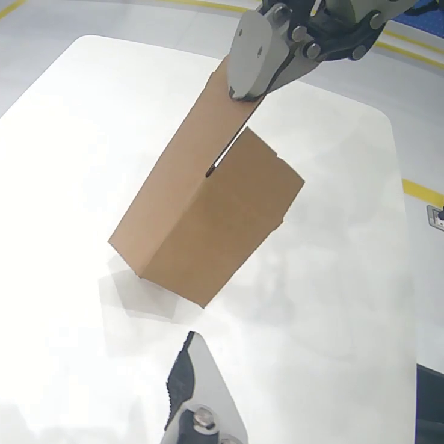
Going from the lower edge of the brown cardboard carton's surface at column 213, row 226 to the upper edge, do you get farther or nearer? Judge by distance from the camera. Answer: Nearer.
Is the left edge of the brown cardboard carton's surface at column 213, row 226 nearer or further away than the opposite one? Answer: Nearer.
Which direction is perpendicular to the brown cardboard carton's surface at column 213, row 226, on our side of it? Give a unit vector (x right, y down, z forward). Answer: x=0.53, y=0.30, z=-0.79
